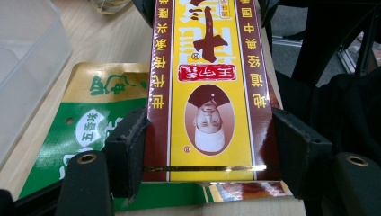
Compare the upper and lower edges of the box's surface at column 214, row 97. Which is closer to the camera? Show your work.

Normal (right, down, forward): [0.00, -0.32, -0.95]
Result: The lower edge

